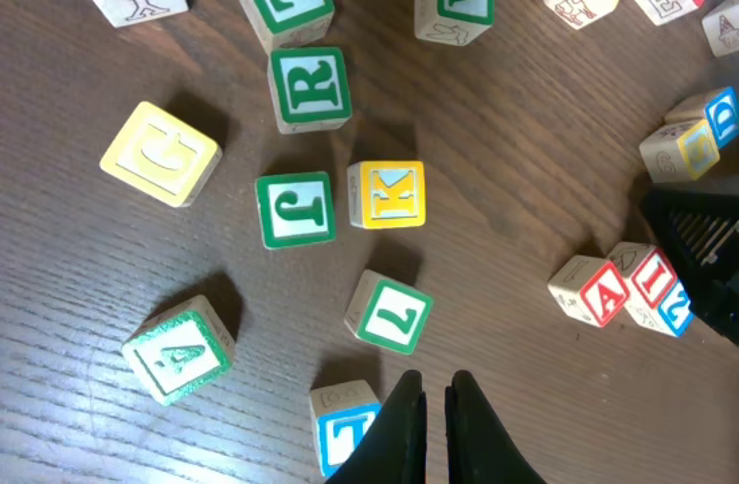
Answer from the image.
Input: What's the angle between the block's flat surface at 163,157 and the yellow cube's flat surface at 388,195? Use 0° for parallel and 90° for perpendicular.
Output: 3 degrees
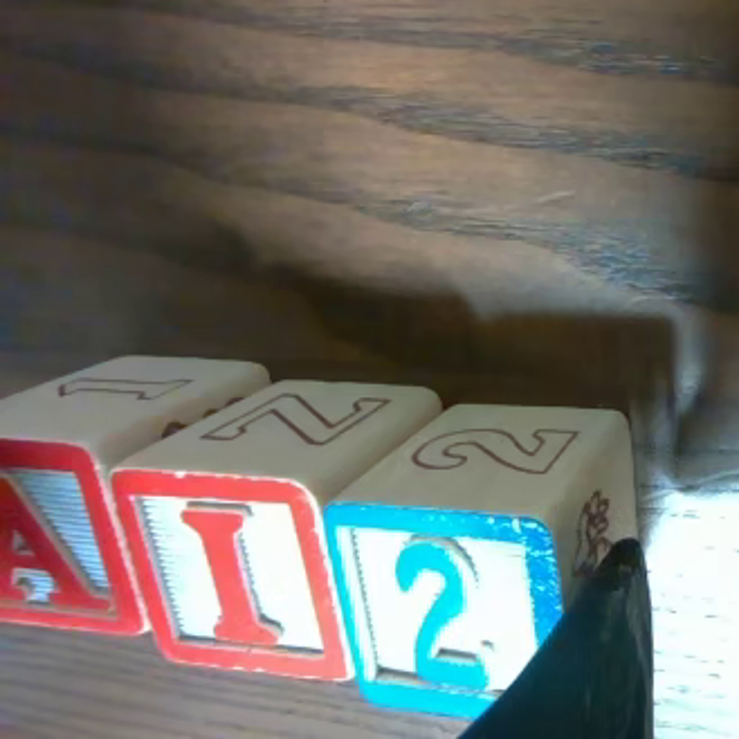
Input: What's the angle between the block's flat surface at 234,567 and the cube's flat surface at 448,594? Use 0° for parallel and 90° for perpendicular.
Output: 0 degrees
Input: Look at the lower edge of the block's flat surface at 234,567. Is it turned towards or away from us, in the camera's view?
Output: away from us
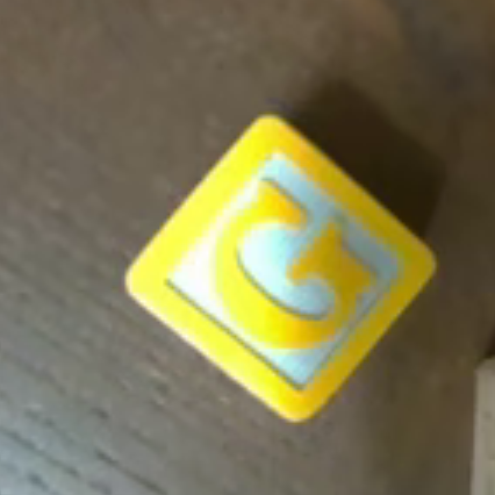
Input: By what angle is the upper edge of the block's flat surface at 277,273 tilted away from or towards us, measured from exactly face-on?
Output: 1 degree away from us
